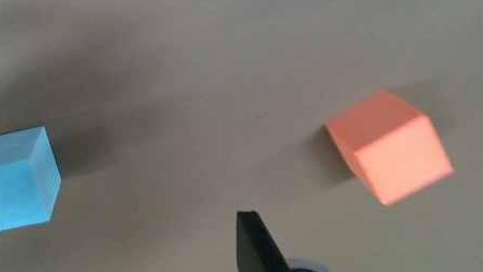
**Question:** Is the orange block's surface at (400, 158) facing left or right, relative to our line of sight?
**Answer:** right

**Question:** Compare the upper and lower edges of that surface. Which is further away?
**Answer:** the lower edge

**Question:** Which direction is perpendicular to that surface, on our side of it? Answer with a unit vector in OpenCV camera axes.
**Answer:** [0.23, 0.44, -0.87]

